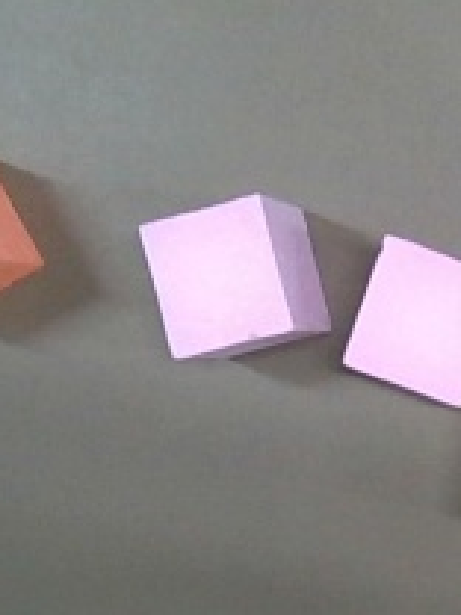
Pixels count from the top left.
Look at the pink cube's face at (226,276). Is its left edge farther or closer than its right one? Farther.
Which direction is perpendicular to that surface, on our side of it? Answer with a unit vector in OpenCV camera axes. x=-0.39, y=-0.03, z=-0.92
